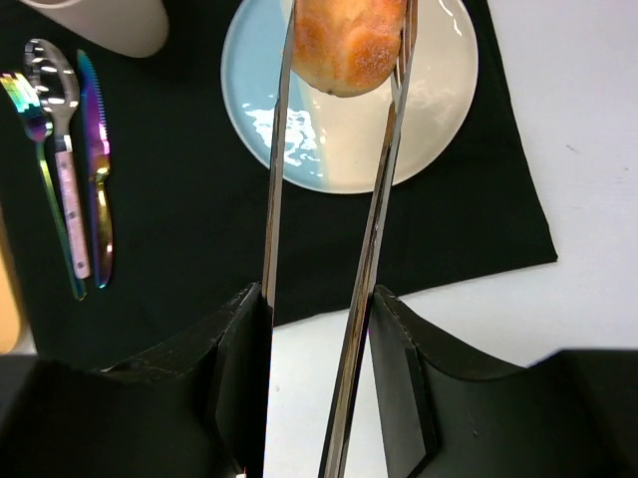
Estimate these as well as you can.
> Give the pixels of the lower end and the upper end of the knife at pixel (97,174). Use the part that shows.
(106,286) and (89,52)
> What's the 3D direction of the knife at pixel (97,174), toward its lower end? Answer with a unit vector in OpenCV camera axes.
(0.07, 1.00, 0.02)
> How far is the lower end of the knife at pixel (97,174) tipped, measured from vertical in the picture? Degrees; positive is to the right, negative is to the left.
4
